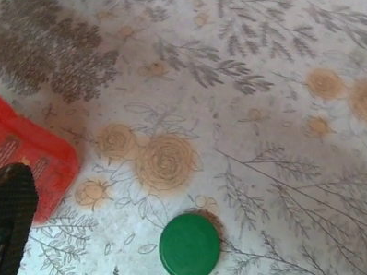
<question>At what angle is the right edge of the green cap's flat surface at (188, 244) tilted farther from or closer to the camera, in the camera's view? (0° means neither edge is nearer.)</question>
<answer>Closer by 3°</answer>
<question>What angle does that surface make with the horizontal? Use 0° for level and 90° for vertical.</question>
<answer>3°</answer>
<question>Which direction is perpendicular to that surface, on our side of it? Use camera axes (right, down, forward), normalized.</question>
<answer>(-0.07, -0.31, -0.95)</answer>
